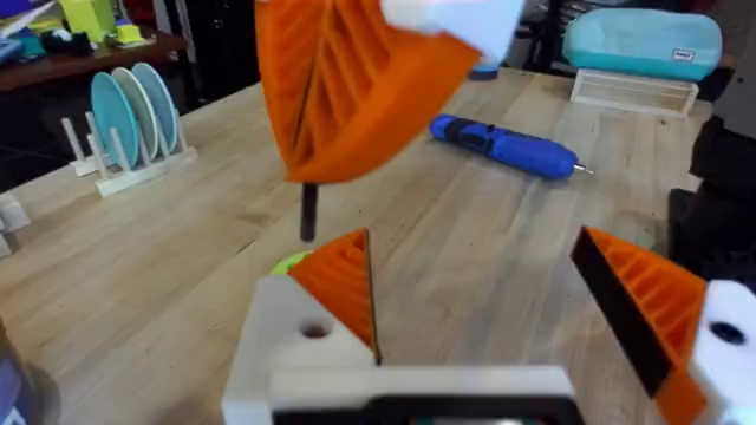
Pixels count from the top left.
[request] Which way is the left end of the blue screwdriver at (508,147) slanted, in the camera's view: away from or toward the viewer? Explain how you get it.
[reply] Ends: left (431,121); right (591,174)
Axis, right to left (right, down, forward): (-0.76, -0.38, 0.53)
Result: away from the viewer
